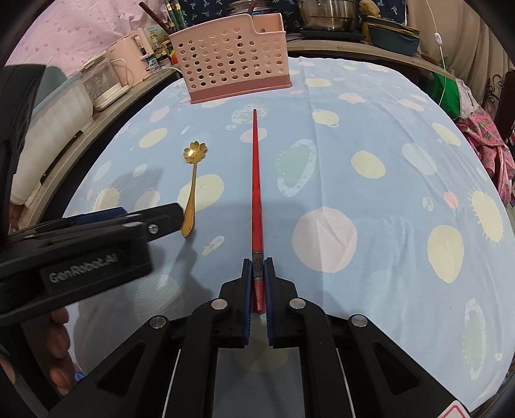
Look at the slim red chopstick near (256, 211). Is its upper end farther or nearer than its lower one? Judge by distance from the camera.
Farther.
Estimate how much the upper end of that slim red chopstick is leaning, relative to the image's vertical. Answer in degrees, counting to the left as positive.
1
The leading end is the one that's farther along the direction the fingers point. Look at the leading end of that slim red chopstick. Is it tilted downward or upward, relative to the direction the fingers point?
Up.
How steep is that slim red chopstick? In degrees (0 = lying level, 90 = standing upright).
2°.
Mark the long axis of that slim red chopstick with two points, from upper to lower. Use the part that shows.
(254, 109) and (259, 314)
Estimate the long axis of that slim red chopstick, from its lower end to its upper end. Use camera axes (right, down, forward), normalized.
x=-0.02, y=-0.80, z=0.61
